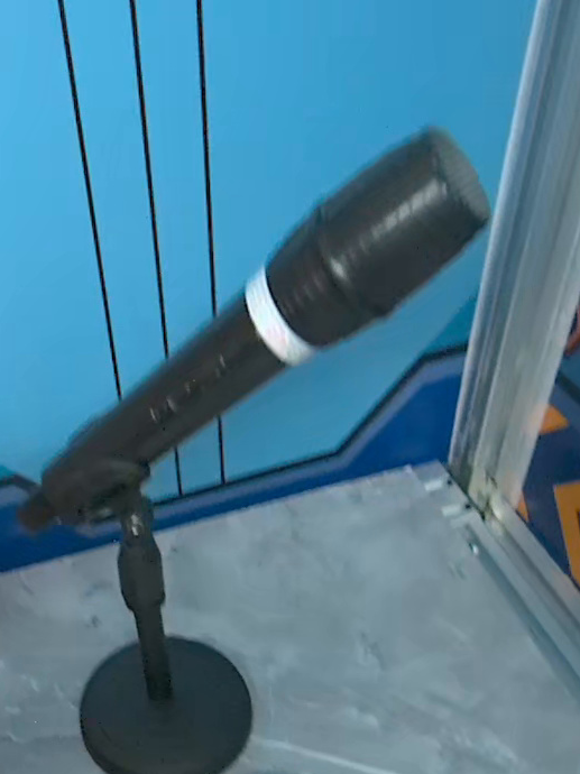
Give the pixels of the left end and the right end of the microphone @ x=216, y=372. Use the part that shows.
x=25, y=529 and x=470, y=164
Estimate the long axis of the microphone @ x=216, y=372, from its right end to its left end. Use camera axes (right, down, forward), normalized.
(-0.76, 0.51, 0.39)
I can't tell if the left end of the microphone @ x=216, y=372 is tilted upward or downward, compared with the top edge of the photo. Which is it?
downward
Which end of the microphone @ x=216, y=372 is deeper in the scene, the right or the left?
the left end
